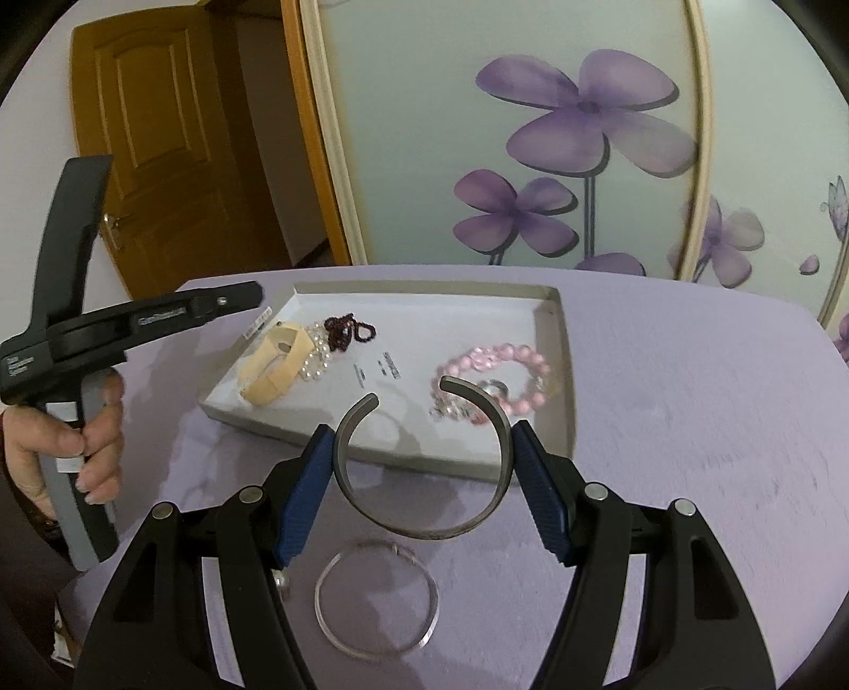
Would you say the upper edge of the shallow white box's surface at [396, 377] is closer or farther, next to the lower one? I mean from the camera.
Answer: Farther.
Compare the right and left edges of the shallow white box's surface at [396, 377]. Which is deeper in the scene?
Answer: Left.
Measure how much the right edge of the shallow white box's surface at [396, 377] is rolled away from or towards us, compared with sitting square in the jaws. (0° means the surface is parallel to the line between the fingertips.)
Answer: 7 degrees towards.
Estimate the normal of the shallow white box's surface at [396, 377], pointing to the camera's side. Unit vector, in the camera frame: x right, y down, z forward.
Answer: x=-0.12, y=-0.75, z=-0.65
